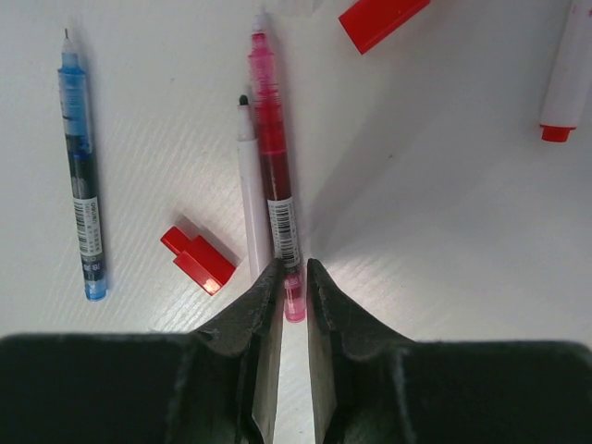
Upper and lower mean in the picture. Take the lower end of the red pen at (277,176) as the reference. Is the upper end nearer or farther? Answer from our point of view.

Nearer

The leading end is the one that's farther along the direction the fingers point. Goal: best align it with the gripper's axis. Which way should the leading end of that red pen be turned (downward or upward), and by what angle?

Turn it down by 59 deg

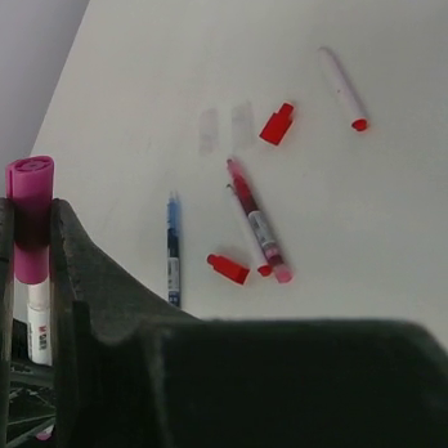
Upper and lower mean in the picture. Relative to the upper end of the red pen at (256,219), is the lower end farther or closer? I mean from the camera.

Closer

